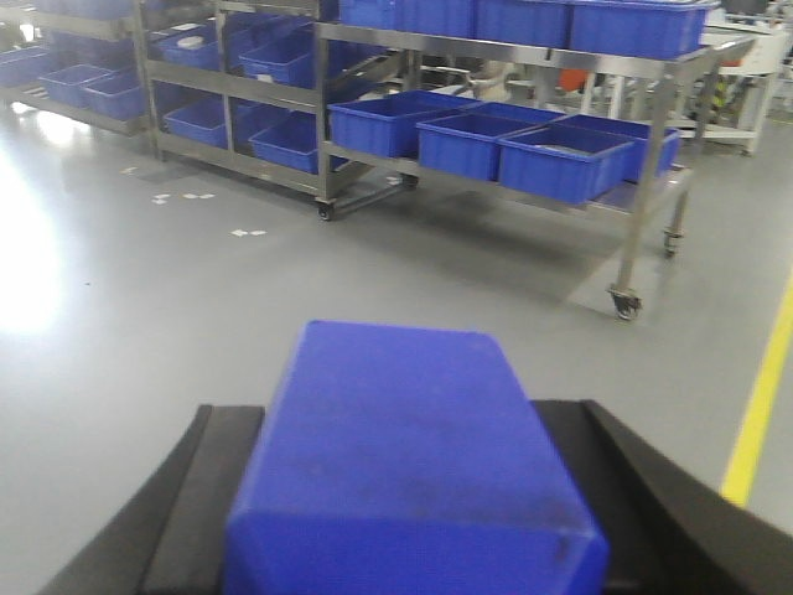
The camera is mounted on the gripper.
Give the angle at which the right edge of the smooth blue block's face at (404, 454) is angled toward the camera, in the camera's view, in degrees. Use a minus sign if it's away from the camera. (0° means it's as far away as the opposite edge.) -5
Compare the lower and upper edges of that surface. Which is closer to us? Lower.
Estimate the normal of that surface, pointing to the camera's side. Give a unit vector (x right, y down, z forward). (0.05, -0.93, -0.37)
